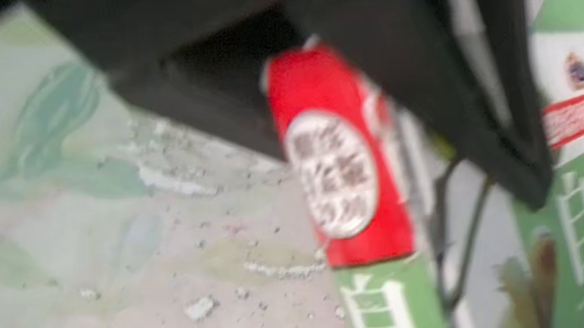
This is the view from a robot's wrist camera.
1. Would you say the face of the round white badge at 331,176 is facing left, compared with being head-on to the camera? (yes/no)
yes
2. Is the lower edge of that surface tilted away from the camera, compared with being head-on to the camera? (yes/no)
yes
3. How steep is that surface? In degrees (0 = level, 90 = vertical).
60°
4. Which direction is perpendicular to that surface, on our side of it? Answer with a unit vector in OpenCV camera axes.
[-0.57, 0.32, -0.76]
